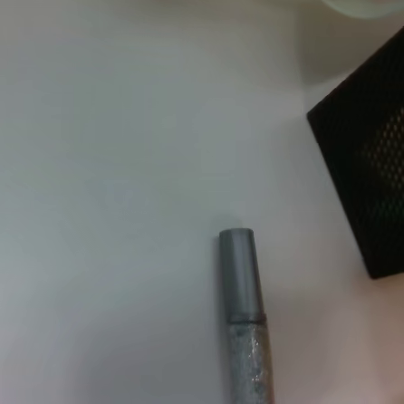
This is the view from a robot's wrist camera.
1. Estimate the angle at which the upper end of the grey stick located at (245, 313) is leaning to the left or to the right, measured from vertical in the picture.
left by 6°
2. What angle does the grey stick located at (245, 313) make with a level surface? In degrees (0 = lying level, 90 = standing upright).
1°
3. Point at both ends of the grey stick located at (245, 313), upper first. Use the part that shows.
(236, 229) and (255, 403)
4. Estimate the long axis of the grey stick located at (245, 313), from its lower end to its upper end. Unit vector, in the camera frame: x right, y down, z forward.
[-0.08, -0.96, 0.27]
